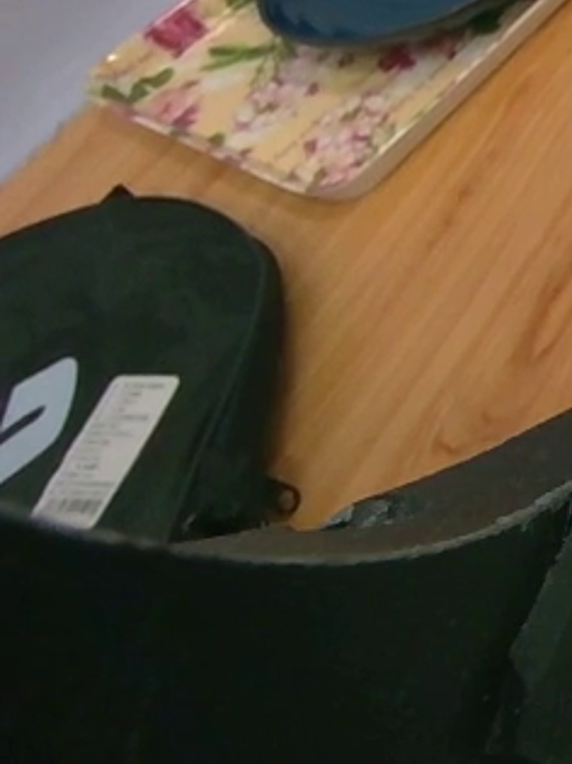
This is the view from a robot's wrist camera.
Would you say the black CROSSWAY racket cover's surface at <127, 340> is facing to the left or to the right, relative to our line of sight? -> left
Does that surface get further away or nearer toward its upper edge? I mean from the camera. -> further away
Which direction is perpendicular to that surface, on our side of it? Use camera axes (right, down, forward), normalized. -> (-0.66, -0.41, -0.63)
